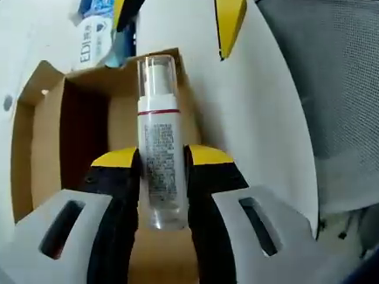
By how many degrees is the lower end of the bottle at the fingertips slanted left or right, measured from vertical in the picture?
Right by 2 degrees.
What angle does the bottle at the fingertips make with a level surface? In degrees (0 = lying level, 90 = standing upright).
1 degree.
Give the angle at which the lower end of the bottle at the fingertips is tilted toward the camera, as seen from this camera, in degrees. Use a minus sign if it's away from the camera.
8
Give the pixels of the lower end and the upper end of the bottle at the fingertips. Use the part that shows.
[163, 230] and [157, 55]
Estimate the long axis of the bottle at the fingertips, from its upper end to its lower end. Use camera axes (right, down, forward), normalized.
[0.09, 0.99, -0.12]
